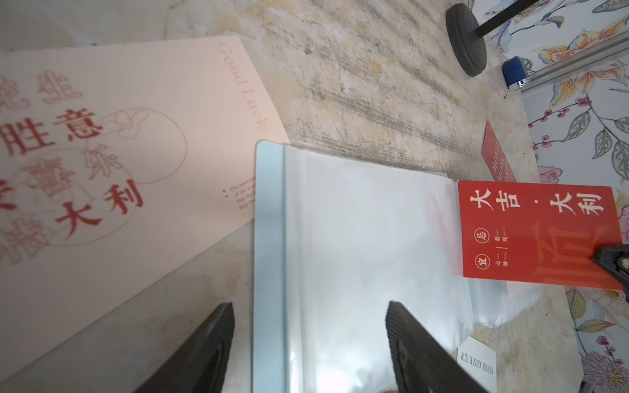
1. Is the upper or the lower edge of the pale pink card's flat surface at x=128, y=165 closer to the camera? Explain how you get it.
Normal (right, down, forward): [0.58, -0.15, -0.80]
Result: Lower.
